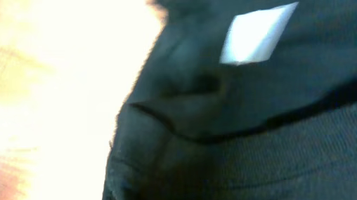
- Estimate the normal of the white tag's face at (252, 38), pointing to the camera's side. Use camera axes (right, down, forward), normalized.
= x=-0.22, y=0.08, z=-0.97
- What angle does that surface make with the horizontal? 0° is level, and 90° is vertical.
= 2°
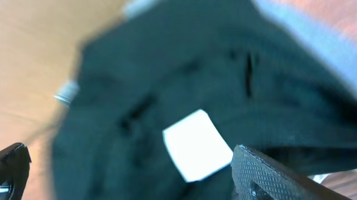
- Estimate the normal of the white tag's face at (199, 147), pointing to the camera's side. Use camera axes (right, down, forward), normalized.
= x=-0.31, y=-0.29, z=-0.91
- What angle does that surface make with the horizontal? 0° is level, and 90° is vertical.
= 2°
